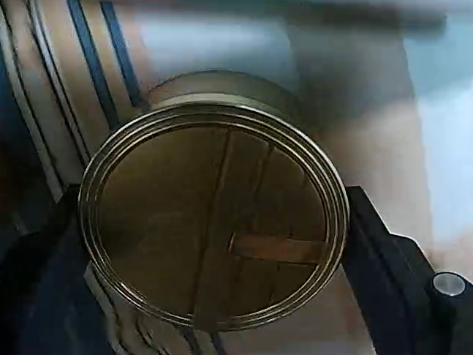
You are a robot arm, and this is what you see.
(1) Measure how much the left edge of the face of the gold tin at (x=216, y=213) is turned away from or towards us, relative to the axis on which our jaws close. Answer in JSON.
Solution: {"direction": "away", "degrees": 4}
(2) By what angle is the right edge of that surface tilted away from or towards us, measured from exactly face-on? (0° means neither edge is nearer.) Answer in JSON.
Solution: {"direction": "towards", "degrees": 4}
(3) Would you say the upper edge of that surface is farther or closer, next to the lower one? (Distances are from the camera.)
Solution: closer
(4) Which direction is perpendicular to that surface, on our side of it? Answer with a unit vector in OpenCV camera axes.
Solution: [-0.01, 0.36, -0.93]
